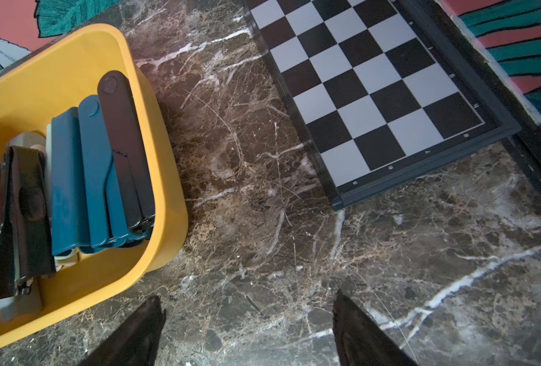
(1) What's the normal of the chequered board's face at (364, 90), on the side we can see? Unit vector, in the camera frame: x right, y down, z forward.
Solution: [-0.10, -0.25, -0.96]
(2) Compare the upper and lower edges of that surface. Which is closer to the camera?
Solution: lower
